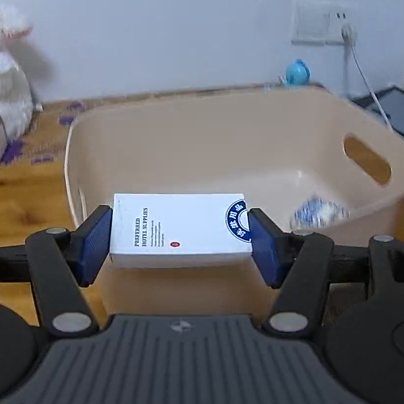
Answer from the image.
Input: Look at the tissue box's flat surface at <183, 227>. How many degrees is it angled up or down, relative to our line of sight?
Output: up by 31 deg
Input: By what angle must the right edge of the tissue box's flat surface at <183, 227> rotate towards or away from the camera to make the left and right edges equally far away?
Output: turn it towards the camera by 2 deg
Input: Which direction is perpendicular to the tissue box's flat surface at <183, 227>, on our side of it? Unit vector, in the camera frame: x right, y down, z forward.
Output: x=0.07, y=-0.58, z=-0.81
